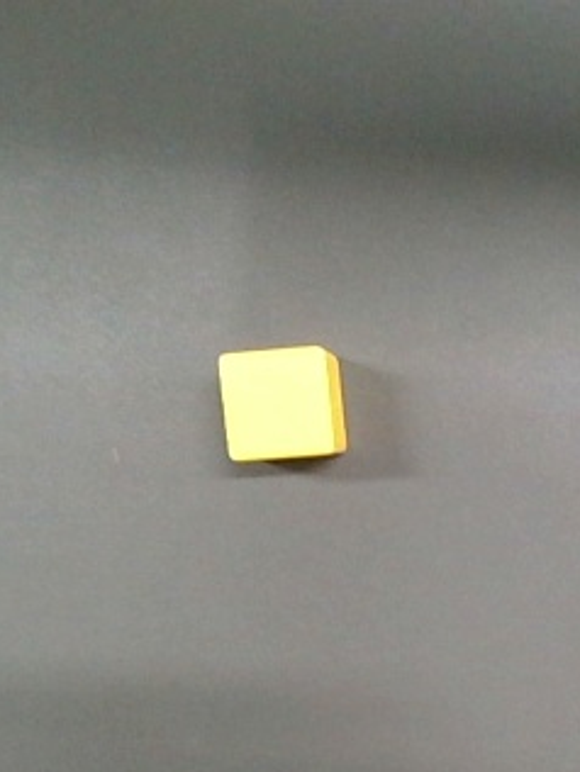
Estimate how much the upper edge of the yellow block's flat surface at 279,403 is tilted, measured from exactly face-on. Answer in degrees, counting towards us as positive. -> -3
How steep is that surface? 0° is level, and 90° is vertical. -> 1°
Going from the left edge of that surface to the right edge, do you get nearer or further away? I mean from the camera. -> nearer
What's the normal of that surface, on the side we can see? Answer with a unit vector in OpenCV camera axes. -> x=-0.16, y=-0.07, z=-0.99
